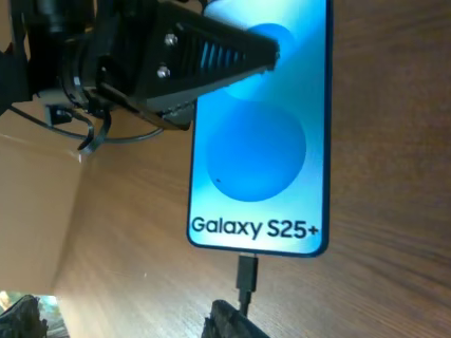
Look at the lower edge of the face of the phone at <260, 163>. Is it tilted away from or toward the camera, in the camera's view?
Toward
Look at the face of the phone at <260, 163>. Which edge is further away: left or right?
Left
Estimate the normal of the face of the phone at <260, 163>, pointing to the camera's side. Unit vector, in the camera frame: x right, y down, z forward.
(-0.38, -0.19, -0.91)
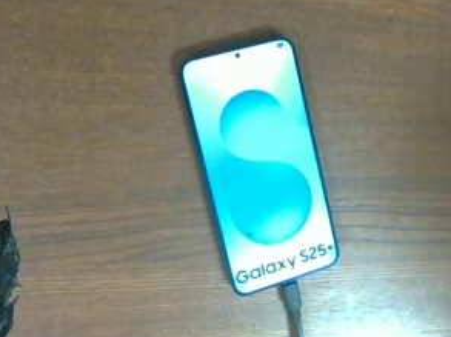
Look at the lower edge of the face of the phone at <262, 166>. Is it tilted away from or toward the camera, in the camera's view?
Away
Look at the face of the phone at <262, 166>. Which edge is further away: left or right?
Right
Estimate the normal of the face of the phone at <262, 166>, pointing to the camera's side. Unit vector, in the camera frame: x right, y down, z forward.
(0.17, 0.21, -0.96)
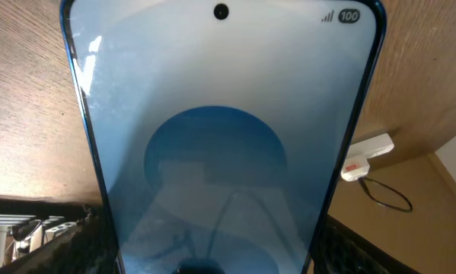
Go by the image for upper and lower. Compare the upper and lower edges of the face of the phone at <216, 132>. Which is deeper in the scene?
Lower
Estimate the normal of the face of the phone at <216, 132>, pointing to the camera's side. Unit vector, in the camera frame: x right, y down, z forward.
(0.01, 0.47, -0.88)
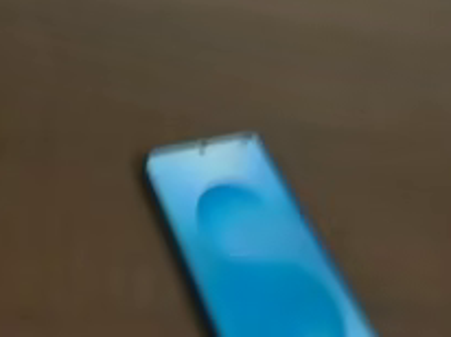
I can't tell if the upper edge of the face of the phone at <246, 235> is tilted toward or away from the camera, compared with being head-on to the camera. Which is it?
Away
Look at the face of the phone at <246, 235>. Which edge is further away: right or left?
Right
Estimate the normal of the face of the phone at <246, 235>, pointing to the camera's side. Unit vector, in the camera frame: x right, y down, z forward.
(0.26, -0.61, -0.74)
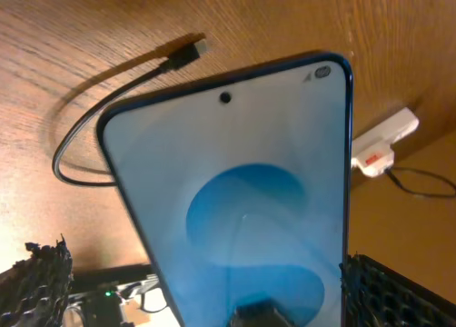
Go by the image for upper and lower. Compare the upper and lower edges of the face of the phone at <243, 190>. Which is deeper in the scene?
Lower
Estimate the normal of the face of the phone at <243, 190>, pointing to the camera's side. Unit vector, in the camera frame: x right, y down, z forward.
(0.19, 0.45, -0.87)
